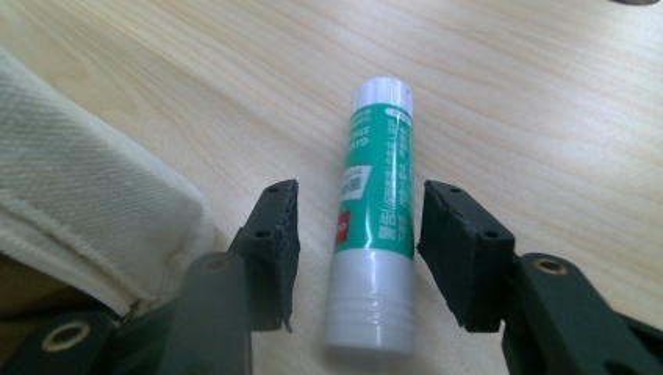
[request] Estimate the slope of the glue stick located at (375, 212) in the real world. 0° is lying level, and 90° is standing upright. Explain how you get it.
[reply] Ends: lower (363, 351); upper (387, 78)
Axis, upper to lower (right, down, forward): (-0.14, 0.87, -0.48)
Up: (0.02, -0.51, -0.86)
Result: 2°
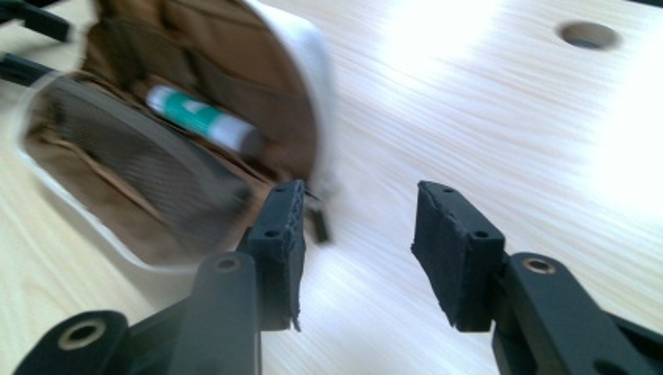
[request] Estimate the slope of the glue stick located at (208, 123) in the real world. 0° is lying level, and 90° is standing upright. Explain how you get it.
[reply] Ends: left (148, 92); right (261, 150)
Axis, right to left (right, down, forward): (-0.80, -0.42, 0.43)
Up: (-0.07, -0.60, -0.80)
Result: 2°
